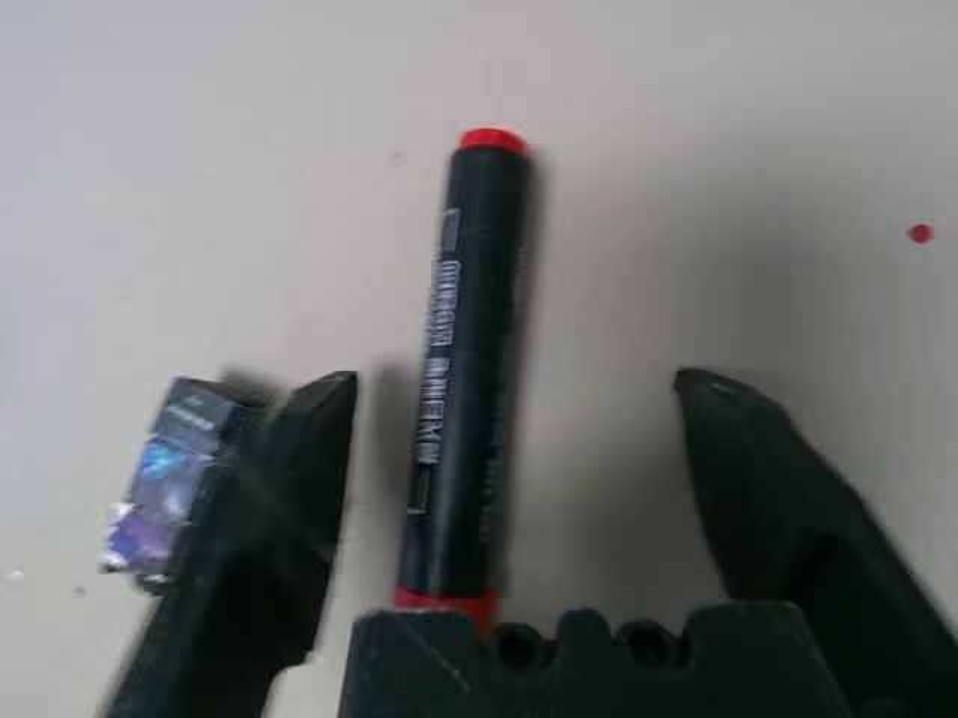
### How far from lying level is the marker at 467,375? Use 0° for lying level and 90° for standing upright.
0 degrees.

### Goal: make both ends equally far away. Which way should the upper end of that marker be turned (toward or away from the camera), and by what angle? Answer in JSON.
{"turn": "toward", "degrees": 8}

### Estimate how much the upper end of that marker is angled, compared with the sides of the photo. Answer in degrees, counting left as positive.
-7

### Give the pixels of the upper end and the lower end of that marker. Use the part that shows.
495,129 and 437,627

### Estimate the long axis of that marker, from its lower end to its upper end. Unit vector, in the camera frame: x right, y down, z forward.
(0.11, -0.98, 0.14)

